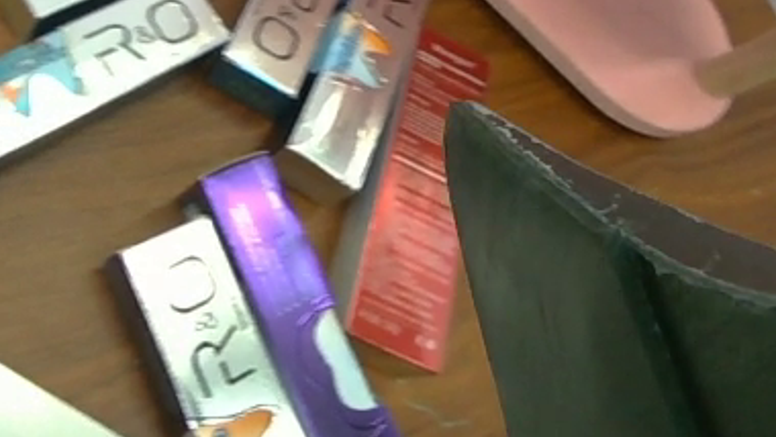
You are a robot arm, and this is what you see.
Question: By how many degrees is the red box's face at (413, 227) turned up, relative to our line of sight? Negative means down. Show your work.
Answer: Normal (right, down, forward): [0.49, -0.23, -0.84]
Result: 15

